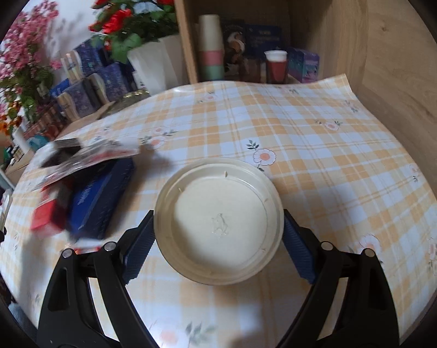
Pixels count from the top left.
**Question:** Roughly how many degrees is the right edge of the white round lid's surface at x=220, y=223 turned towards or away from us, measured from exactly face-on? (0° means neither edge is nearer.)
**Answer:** Towards by 6°

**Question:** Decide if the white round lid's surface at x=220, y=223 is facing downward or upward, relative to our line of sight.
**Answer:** Up

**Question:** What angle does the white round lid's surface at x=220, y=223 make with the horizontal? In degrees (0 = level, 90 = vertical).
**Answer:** 13°

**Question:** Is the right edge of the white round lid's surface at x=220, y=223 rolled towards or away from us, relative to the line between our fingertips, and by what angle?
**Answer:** Towards by 6°

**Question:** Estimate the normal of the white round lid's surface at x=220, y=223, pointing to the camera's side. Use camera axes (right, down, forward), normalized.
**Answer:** (-0.11, -0.47, -0.88)

